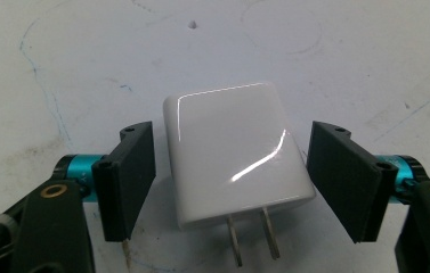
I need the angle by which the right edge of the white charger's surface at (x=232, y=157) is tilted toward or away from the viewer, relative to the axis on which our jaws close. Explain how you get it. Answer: Normal (right, down, forward): x=0.04, y=-0.40, z=-0.91
Line between the fingertips: x=1.00, y=0.00, z=0.02
Result: 1° away
